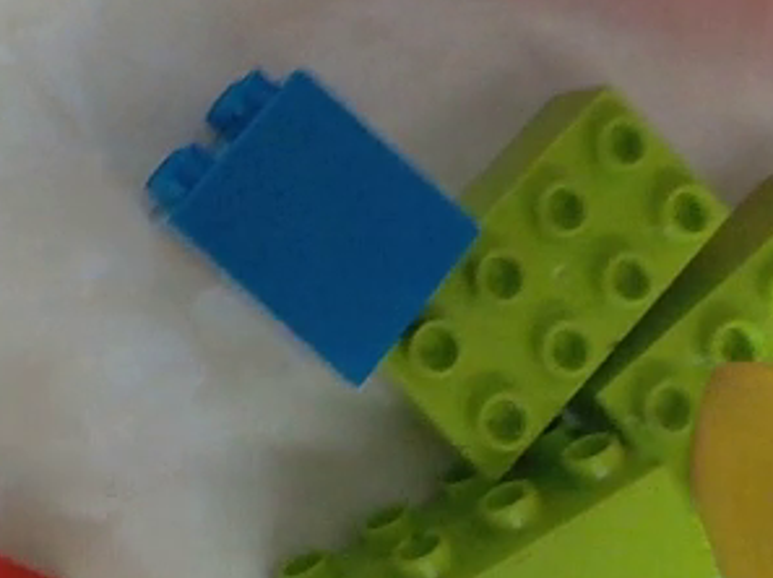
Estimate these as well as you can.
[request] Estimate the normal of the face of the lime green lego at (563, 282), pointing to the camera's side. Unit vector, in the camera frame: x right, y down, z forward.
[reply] (0.31, 0.04, -0.95)
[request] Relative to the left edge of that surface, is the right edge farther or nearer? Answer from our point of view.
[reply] Farther
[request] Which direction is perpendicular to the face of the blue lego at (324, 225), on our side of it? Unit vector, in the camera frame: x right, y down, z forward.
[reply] (0.27, 0.11, -0.96)
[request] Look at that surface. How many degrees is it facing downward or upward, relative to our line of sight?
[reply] Down by 3°
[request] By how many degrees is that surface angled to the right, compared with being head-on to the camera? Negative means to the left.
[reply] 12
